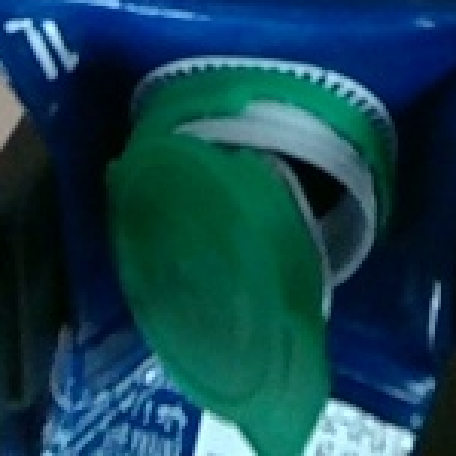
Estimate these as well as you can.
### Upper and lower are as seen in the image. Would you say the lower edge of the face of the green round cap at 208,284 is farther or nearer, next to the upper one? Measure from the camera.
Farther

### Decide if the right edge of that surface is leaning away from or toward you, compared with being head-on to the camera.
Toward

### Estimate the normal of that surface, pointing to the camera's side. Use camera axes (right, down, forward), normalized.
(-0.59, 0.44, -0.68)

